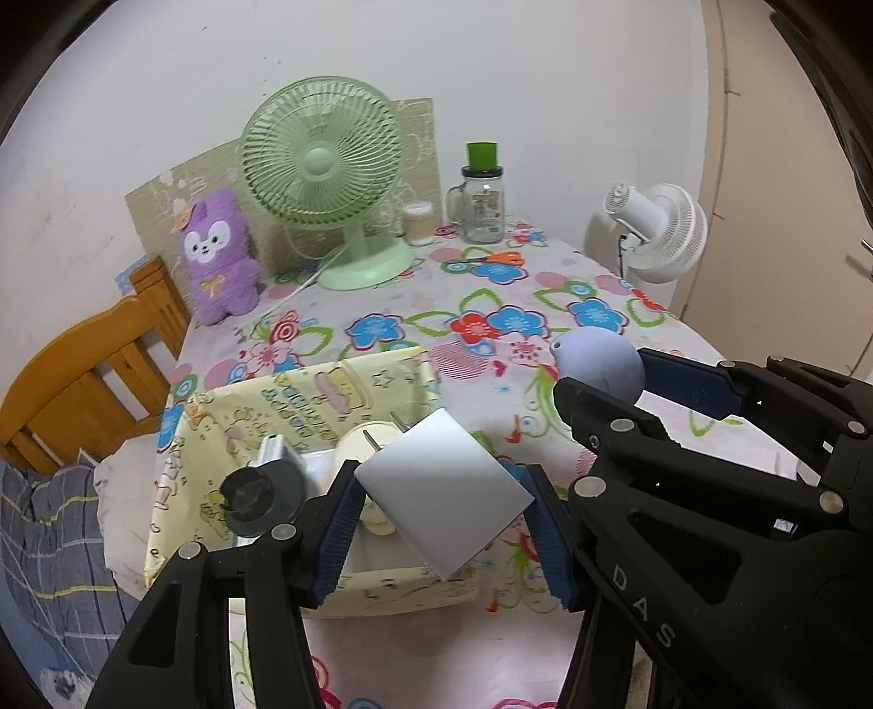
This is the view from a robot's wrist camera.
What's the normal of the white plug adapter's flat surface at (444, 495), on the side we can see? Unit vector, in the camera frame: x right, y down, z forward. x=-0.02, y=-0.61, z=-0.79
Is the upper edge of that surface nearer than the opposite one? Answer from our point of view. No
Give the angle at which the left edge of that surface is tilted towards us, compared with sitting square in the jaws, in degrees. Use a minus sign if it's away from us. -2
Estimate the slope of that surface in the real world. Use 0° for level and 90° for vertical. 11 deg
